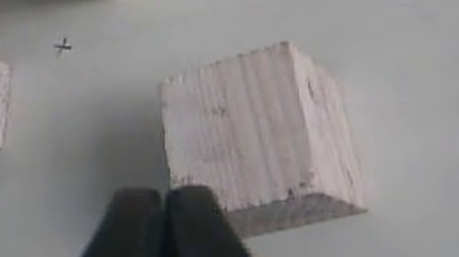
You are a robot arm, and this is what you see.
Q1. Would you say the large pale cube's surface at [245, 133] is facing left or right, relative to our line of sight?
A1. left

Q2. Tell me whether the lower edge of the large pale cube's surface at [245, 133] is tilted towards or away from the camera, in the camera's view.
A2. towards

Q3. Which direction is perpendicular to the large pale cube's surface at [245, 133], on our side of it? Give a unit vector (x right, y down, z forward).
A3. x=-0.39, y=-0.23, z=-0.89

